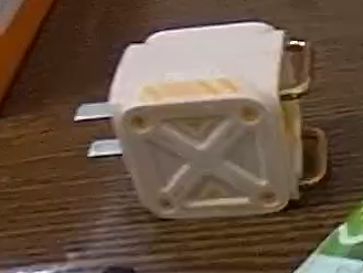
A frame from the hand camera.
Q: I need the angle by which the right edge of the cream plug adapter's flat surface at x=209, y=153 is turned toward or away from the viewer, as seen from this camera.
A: 10° toward the viewer.
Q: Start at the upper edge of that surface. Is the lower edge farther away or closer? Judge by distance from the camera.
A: Farther away.
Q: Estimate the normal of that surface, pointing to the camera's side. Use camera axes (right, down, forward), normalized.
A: [-0.16, 0.63, -0.76]
